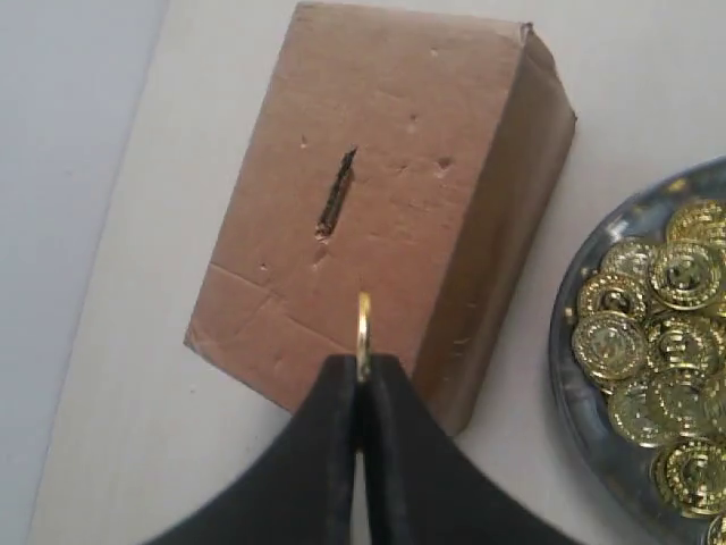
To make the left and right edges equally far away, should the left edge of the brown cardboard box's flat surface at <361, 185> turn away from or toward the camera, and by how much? Turn it toward the camera by 32°
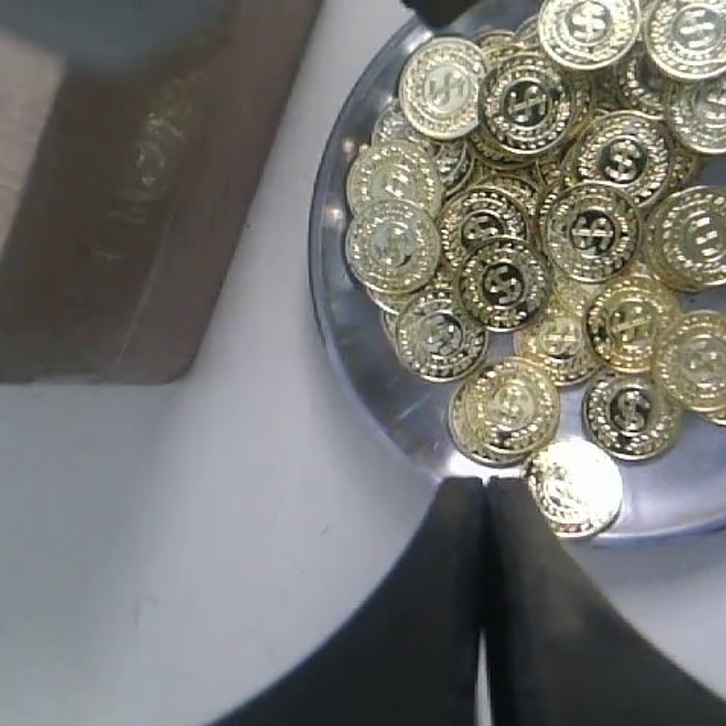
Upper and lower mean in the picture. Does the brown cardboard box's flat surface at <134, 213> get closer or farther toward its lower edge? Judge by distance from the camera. Farther
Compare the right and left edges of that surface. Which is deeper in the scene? The right edge
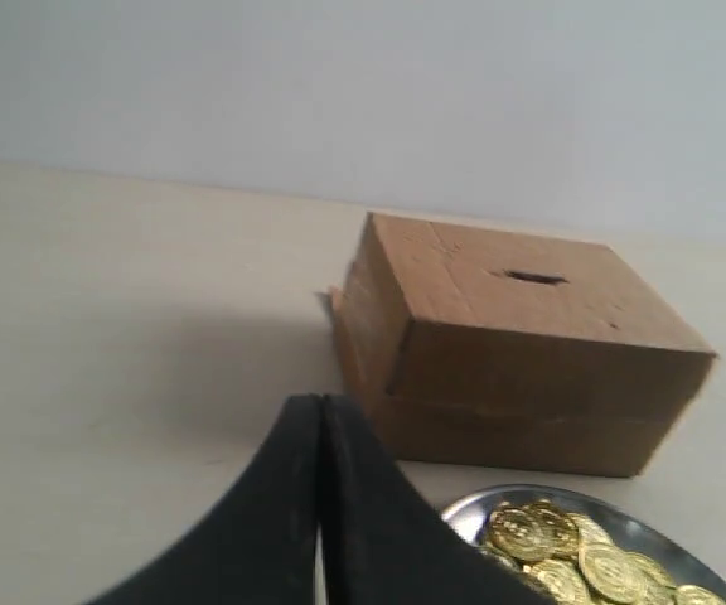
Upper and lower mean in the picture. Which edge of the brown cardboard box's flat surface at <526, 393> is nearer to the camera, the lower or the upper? The upper edge
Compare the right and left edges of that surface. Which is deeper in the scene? The right edge
